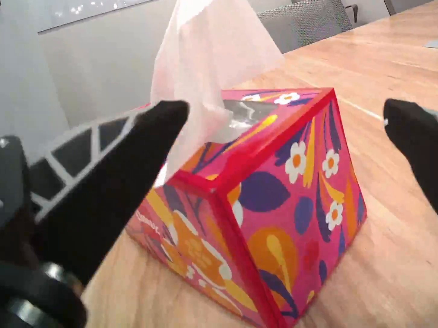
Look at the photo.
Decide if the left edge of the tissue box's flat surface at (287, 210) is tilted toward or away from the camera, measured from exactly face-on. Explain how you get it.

Normal (right, down, forward): x=0.60, y=0.15, z=-0.79
Result: toward the camera

